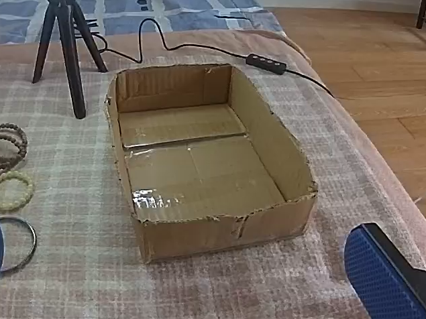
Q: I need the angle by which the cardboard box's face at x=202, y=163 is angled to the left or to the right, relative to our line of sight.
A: to the right by 4°
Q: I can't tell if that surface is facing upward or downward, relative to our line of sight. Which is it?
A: upward
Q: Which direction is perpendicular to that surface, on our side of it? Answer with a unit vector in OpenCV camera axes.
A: x=0.06, y=-0.77, z=-0.64
